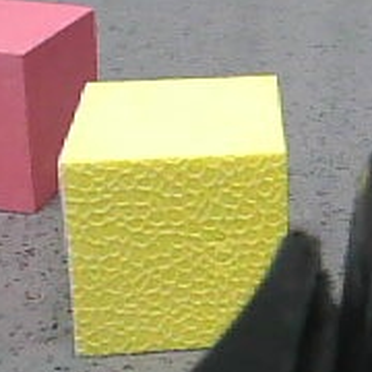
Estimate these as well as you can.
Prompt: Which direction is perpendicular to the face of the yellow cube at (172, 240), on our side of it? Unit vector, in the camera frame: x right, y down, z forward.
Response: x=-0.04, y=0.43, z=-0.90

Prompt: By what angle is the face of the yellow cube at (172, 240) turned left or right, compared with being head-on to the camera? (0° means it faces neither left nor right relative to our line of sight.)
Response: 3 degrees left

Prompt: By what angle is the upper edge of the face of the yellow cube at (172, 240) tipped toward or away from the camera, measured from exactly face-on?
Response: 28 degrees toward

